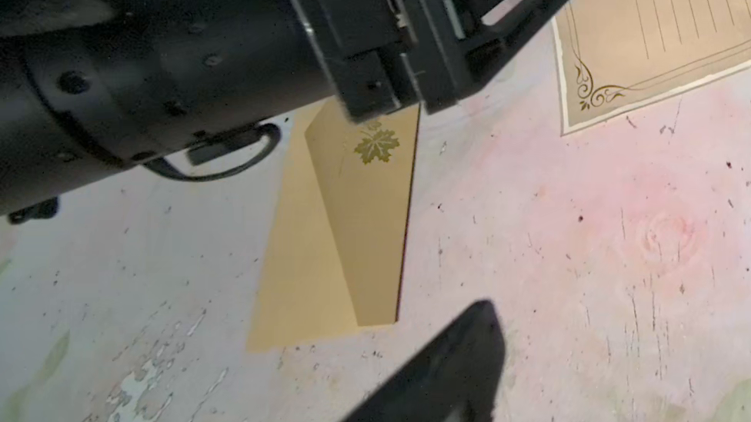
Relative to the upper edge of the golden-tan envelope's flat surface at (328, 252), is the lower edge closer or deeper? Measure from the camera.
Closer.
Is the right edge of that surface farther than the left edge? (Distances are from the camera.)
No.
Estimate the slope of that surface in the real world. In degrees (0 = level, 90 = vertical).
1 degree.
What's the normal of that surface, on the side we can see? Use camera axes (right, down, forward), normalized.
(-0.73, -0.15, -0.66)
